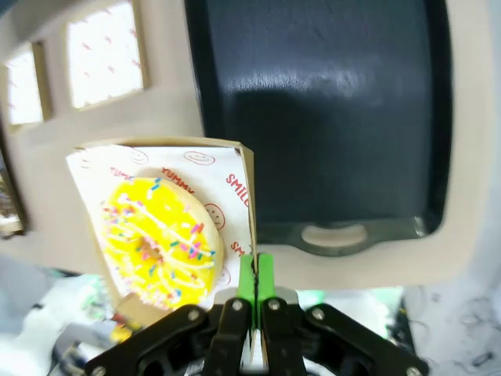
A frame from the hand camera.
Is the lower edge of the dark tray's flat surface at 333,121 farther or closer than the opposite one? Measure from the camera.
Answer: Farther.
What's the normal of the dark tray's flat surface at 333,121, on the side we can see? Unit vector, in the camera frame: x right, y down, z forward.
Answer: x=-0.19, y=0.39, z=-0.90
